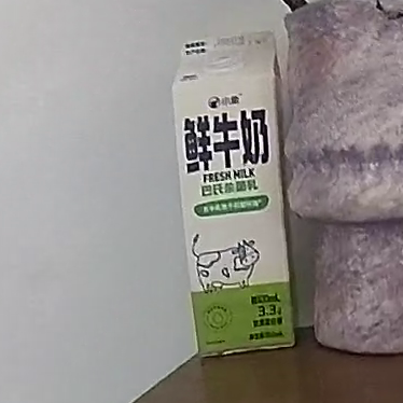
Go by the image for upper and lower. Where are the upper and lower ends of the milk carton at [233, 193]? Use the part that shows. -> [225, 36] and [247, 351]
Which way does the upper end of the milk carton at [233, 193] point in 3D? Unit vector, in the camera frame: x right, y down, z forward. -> [-0.11, -0.99, -0.04]
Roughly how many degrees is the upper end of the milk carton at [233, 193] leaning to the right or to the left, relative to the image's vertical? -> Left by 4 degrees.
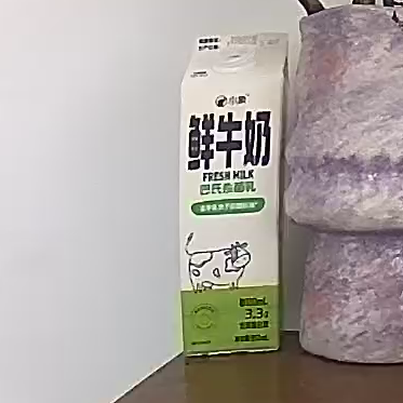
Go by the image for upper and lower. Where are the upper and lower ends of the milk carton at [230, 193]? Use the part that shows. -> [243, 34] and [227, 353]
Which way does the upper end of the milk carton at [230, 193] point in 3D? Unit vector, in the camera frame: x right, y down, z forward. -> [-0.01, -1.00, -0.06]
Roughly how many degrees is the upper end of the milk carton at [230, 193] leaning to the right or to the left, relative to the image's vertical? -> Right by 3 degrees.
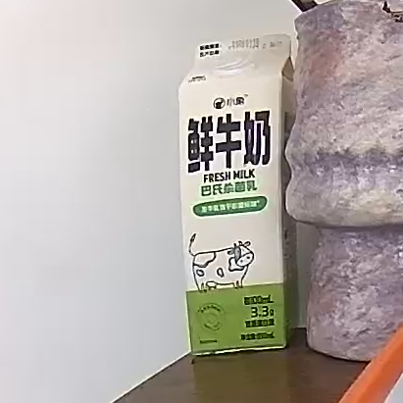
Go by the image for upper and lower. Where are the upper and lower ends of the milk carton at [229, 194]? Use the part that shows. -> [225, 37] and [243, 352]
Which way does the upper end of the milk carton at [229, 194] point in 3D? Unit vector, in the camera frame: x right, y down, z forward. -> [-0.12, -0.99, -0.02]
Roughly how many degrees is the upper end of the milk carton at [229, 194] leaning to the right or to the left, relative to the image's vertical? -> Left by 3 degrees.
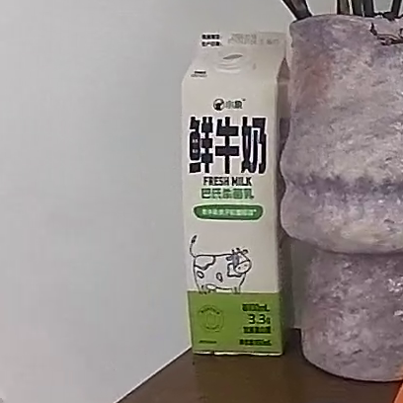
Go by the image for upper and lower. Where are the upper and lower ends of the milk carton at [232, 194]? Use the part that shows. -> [239, 32] and [237, 356]
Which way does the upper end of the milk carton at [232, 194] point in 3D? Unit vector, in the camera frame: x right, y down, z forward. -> [0.00, -0.99, -0.15]
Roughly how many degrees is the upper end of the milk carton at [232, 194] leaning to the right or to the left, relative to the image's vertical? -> 0 degrees.
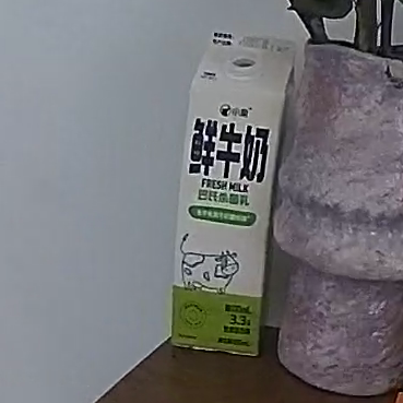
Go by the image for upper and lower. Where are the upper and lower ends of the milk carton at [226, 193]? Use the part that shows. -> [247, 35] and [216, 352]
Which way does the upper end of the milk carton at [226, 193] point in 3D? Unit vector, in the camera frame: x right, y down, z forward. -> [0.08, -0.97, -0.23]
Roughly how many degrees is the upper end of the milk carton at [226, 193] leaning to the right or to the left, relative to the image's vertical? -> Right by 6 degrees.
